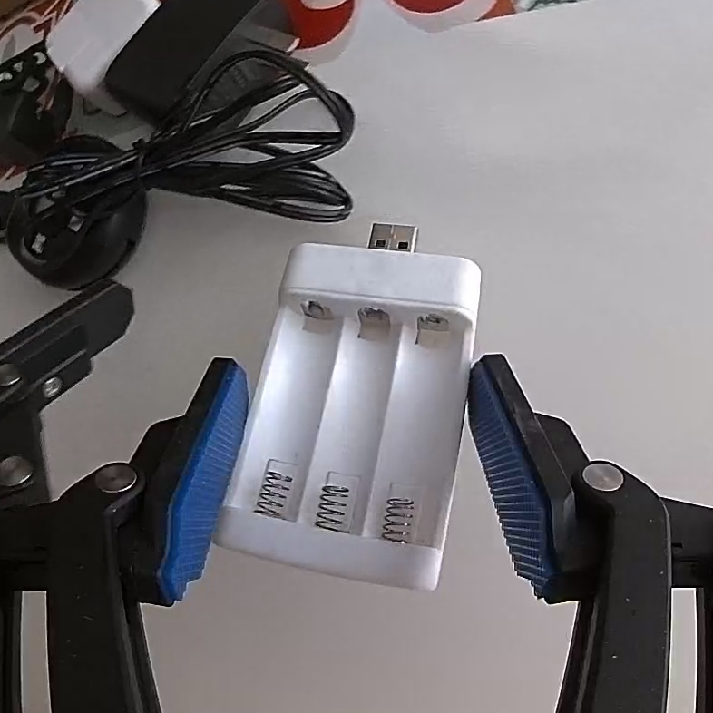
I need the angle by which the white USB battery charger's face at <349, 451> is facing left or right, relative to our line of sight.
left by 8°

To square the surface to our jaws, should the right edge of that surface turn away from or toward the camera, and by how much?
turn it away from the camera by 7°

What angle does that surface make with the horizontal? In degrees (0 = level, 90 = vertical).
19°

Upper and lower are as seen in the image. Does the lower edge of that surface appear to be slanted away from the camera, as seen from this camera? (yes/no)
no

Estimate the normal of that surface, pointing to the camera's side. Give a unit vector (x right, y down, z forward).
(-0.13, -0.30, -0.94)

